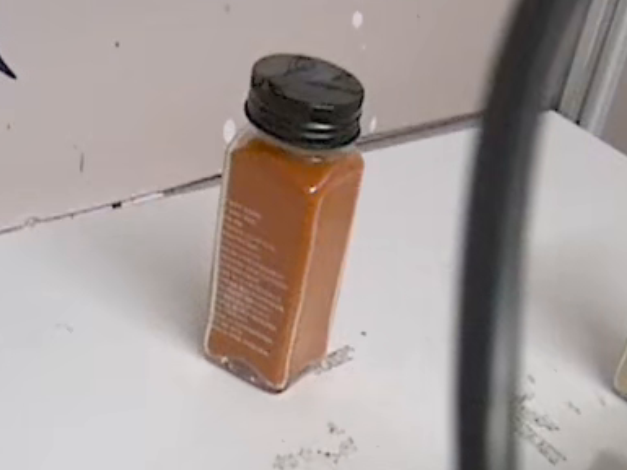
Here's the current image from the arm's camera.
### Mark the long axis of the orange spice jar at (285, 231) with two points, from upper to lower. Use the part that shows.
(313, 57) and (260, 388)

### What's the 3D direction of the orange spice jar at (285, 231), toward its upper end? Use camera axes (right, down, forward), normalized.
[0.18, -0.91, -0.38]

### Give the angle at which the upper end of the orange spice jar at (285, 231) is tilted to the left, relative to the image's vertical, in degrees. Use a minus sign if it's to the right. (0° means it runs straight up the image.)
-9

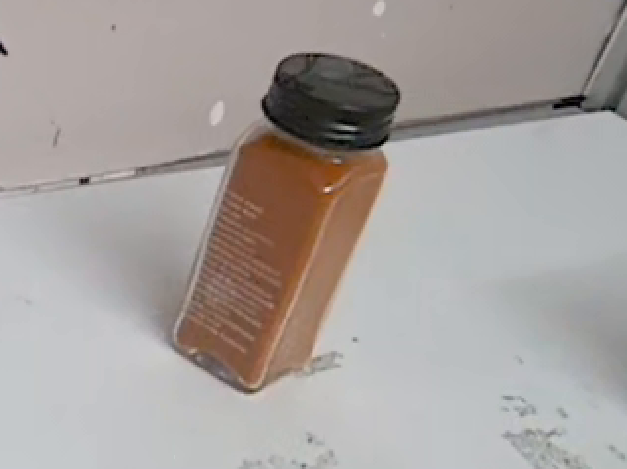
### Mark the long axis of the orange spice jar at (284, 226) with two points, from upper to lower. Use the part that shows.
(348, 58) and (224, 383)

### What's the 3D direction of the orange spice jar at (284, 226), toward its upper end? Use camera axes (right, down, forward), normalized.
[0.32, -0.87, -0.37]

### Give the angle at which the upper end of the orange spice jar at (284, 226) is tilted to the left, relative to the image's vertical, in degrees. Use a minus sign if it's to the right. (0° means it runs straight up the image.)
-21

